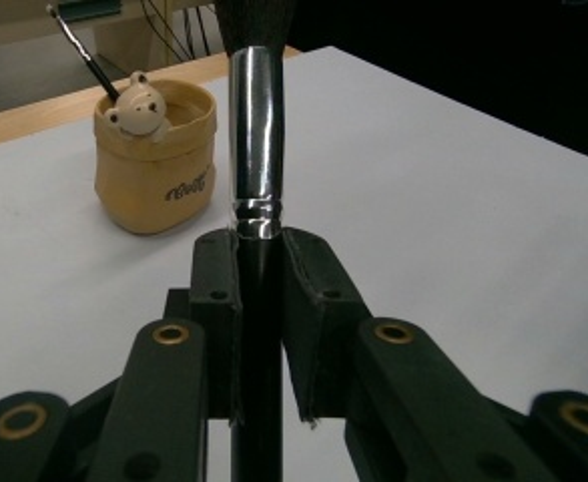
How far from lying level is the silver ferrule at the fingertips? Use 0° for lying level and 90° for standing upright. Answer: 45°
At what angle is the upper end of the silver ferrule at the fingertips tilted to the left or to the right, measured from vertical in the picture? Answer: 0°
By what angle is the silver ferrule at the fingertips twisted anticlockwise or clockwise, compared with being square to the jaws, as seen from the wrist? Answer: 0°
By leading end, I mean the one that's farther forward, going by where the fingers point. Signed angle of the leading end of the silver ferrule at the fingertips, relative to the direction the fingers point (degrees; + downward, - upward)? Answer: -71
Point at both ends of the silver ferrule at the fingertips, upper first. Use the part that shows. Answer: column 256, row 46 and column 256, row 237
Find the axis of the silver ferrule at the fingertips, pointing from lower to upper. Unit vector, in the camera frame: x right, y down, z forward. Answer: (0.00, -1.00, 0.02)
